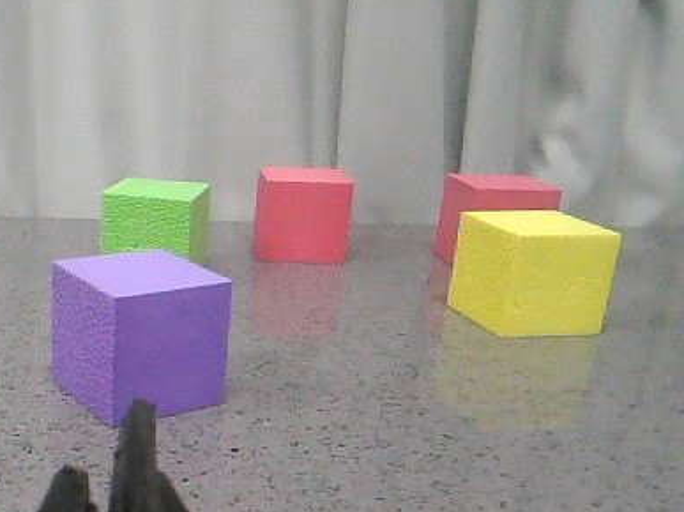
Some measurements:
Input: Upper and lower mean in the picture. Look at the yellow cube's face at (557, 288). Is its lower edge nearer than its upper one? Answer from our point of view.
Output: No
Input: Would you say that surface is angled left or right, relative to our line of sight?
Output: Right
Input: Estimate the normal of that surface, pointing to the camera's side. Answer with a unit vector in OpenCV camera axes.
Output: (0.36, 0.28, -0.89)
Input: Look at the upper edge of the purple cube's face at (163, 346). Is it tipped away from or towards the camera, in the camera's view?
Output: Towards the camera
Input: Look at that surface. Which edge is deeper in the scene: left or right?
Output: The right edge
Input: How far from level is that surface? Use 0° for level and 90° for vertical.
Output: 90°
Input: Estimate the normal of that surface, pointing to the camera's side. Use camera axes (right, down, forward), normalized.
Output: (0.67, 0.25, -0.70)
